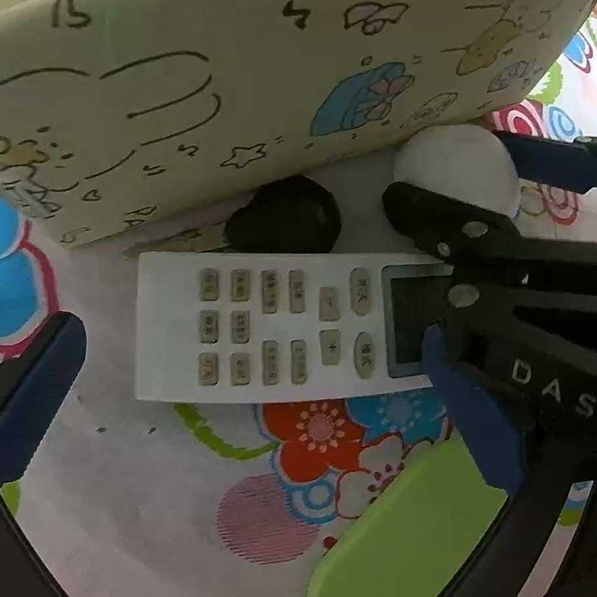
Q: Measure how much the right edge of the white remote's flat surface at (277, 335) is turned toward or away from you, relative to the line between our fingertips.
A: Away by 3°.
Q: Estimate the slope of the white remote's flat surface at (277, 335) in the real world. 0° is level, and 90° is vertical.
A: 2°.
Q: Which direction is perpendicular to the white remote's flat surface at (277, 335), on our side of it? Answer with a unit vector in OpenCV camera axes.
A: (0.19, -0.11, -0.98)
